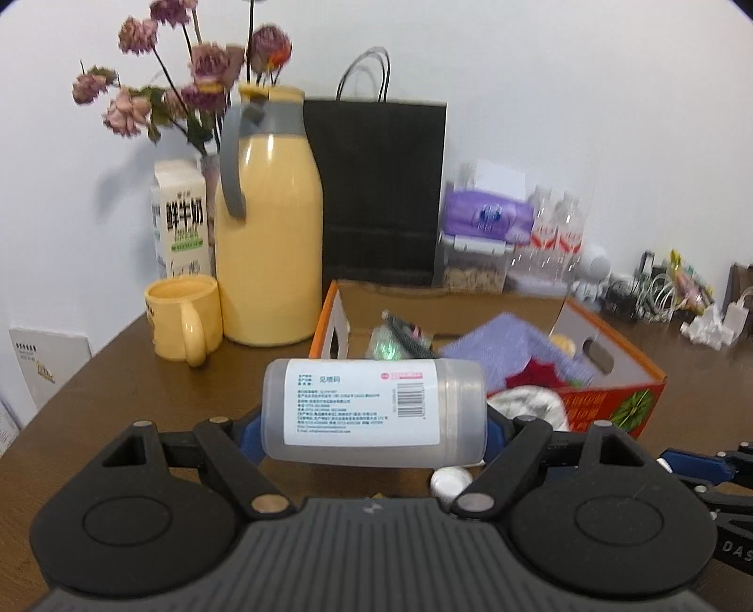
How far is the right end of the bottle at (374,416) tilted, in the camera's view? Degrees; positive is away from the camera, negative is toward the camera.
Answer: -1
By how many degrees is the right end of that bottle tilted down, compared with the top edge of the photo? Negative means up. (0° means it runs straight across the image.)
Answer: 0
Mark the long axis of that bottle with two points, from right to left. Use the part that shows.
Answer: (486,412) and (261,412)
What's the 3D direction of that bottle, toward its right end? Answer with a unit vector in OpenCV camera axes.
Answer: [1.00, 0.00, 0.00]
